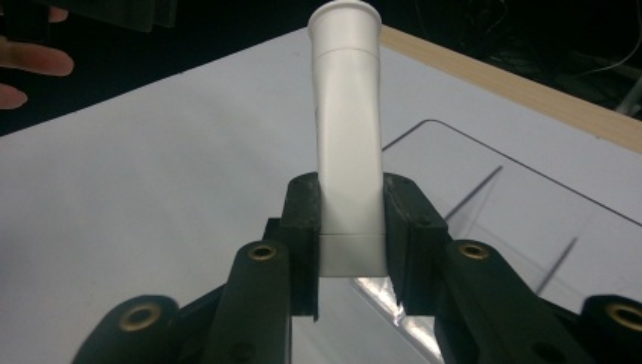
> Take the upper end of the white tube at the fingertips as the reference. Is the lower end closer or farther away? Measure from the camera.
Closer.
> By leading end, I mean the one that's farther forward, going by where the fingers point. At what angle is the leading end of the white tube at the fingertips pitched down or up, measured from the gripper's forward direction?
Up by 63 degrees.
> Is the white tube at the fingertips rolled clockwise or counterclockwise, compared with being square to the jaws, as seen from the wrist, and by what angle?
Counterclockwise by 2 degrees.
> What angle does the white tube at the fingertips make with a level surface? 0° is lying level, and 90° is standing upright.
35 degrees.
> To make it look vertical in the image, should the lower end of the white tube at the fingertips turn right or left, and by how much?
Turn it left by 2 degrees.
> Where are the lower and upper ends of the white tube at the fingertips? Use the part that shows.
(353, 275) and (342, 1)
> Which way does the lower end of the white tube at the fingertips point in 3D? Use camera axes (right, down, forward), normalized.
x=0.03, y=0.99, z=-0.15
